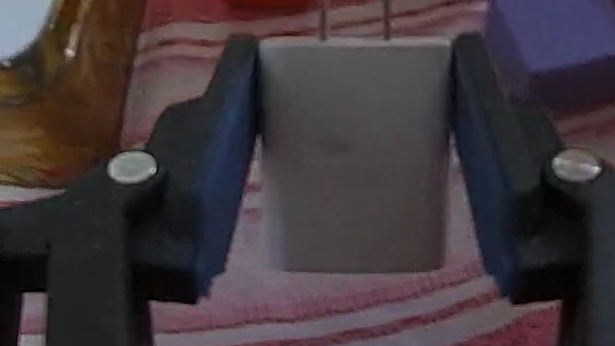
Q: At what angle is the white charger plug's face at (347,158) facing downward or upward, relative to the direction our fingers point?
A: Up by 22 deg.
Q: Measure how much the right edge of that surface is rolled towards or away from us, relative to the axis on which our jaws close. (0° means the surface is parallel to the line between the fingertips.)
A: Towards by 2 deg.
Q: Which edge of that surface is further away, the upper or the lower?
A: Lower.
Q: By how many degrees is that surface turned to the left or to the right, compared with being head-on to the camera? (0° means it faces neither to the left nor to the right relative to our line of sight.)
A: Left by 2 deg.
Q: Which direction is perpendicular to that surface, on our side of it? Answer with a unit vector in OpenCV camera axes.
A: [-0.10, 0.33, -0.94]
